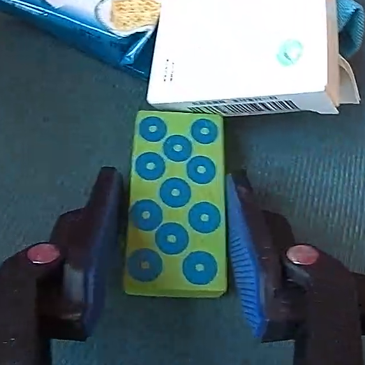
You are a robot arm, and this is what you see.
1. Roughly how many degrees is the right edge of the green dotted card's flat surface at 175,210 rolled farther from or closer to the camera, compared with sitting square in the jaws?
0°.
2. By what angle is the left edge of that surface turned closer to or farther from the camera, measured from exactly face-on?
1° closer.
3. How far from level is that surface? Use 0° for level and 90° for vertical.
5°.
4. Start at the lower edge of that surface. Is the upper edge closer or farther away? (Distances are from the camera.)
Farther away.
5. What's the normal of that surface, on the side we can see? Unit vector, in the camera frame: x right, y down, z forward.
[0.03, -0.36, -0.93]
